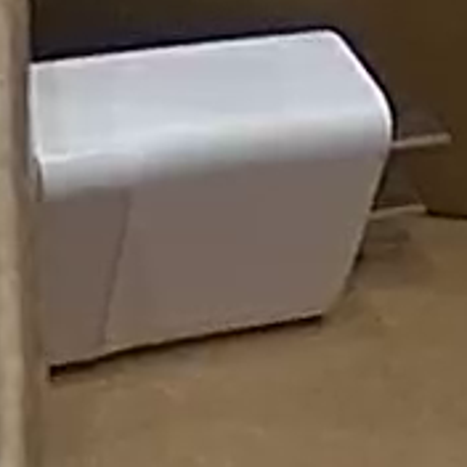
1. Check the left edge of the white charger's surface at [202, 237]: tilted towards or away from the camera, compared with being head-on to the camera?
Towards
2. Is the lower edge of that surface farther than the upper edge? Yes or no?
Yes
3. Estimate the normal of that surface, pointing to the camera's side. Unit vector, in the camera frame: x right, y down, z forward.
[0.40, 0.64, -0.66]
